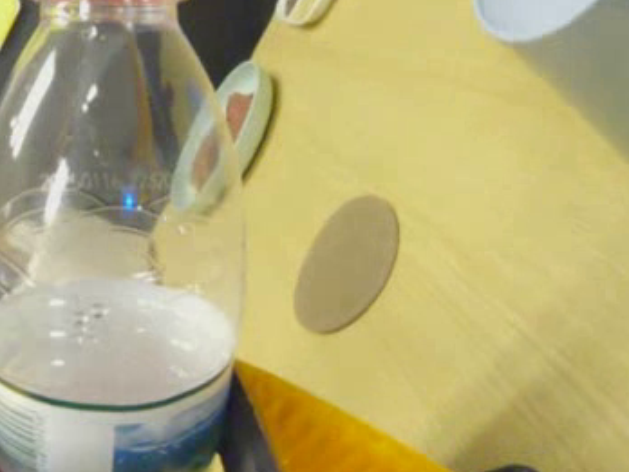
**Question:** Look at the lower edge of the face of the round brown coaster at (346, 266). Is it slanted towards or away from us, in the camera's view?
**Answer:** Towards.

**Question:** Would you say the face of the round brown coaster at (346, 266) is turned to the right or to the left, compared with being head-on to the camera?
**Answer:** Left.

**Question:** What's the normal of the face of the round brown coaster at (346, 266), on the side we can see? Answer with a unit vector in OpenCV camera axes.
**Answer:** x=-0.75, y=-0.39, z=-0.53

